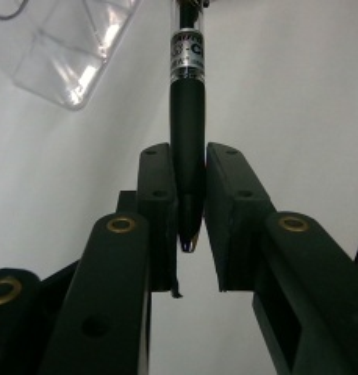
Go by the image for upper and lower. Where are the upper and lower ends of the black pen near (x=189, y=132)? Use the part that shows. (x=189, y=0) and (x=189, y=250)
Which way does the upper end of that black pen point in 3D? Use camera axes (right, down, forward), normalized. x=0.00, y=-1.00, z=0.06
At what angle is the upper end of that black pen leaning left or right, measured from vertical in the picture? 0 deg
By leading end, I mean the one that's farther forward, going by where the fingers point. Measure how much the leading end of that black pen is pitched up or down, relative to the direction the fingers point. Up by 69 deg
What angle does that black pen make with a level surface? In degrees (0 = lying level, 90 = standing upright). 4 deg
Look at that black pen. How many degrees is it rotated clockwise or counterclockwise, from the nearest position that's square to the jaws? 0 deg
